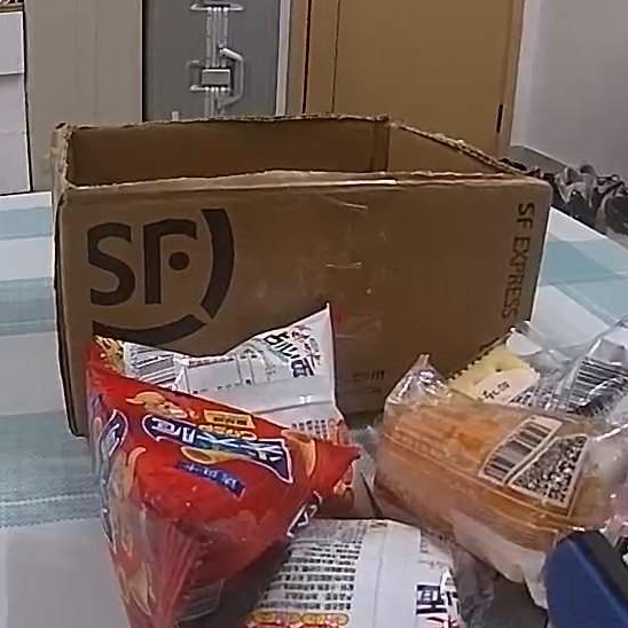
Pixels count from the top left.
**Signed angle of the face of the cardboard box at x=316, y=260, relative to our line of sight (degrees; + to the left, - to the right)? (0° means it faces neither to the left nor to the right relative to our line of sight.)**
-20

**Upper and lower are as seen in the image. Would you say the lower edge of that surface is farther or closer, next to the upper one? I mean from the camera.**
farther

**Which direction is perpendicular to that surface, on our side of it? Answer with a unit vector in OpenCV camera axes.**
x=0.31, y=0.42, z=-0.85

